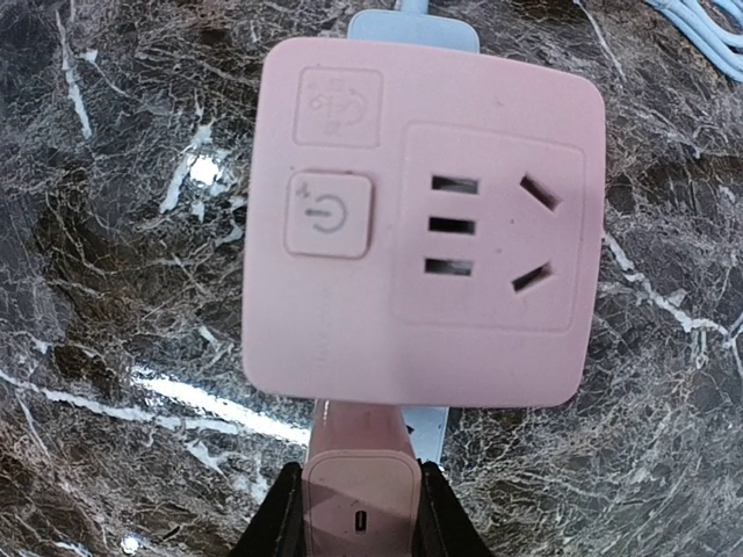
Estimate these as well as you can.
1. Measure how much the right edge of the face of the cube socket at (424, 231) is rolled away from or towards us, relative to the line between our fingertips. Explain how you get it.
Normal (right, down, forward): x=0.02, y=0.13, z=-0.99
Line between the fingertips: x=1.00, y=-0.01, z=0.02
Result: 0°.
